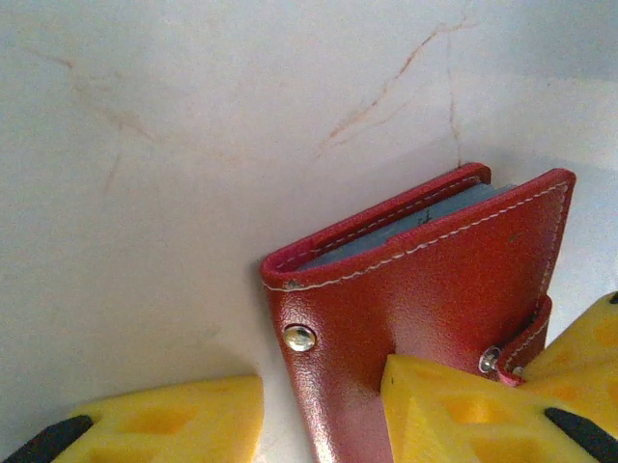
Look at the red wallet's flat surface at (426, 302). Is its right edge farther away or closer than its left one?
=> farther away
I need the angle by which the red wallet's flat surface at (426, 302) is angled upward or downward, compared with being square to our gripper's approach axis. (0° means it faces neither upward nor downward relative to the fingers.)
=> 0°
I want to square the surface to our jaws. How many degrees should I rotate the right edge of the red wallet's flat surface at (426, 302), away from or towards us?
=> turn it towards us by 25°
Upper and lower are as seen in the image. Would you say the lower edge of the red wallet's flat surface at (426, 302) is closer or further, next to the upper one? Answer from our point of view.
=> further
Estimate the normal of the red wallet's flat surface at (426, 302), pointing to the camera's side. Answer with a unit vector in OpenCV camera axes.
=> x=0.42, y=0.39, z=-0.82
